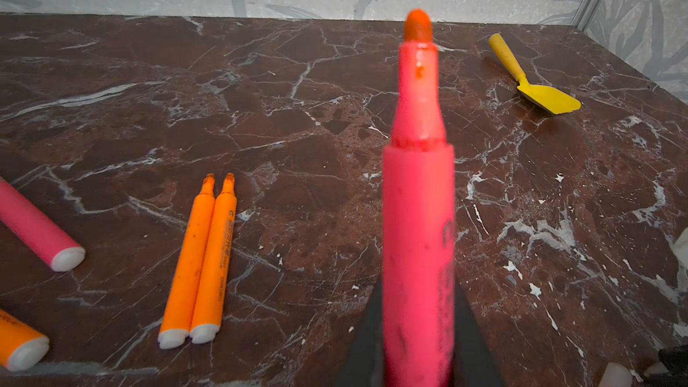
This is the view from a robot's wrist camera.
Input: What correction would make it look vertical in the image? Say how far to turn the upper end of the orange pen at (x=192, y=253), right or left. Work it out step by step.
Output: Ends: upper (x=211, y=174); lower (x=169, y=348)
Result: turn it 14° left
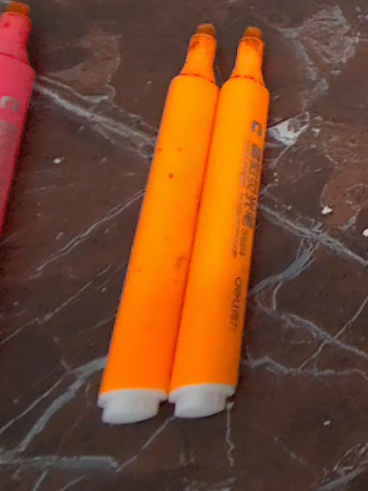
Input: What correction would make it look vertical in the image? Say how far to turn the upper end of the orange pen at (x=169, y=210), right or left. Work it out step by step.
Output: Ends: upper (x=207, y=24); lower (x=127, y=422)
Result: turn it 11° left
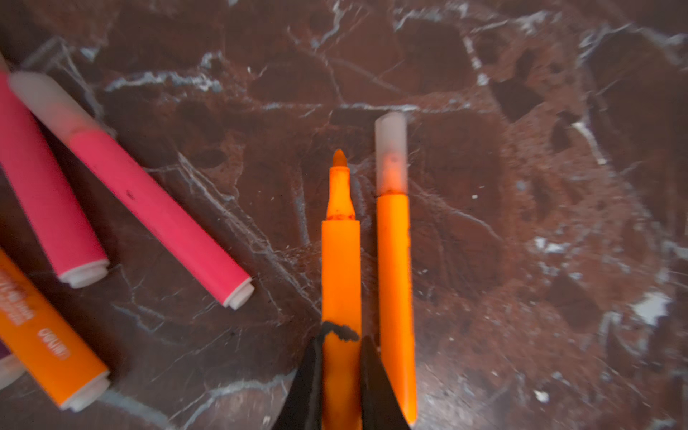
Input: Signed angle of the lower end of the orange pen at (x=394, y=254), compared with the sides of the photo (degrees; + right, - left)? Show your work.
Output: Ends: lower (x=401, y=423); upper (x=388, y=113)
Result: 2
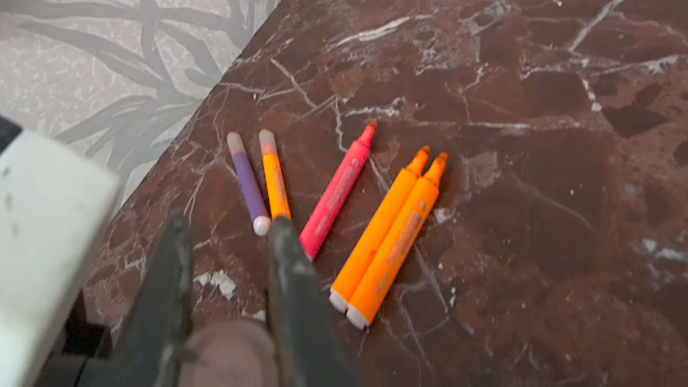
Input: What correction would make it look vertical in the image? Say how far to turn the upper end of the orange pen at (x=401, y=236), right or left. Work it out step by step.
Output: Ends: upper (x=446, y=154); lower (x=353, y=325)
Result: turn it 28° left
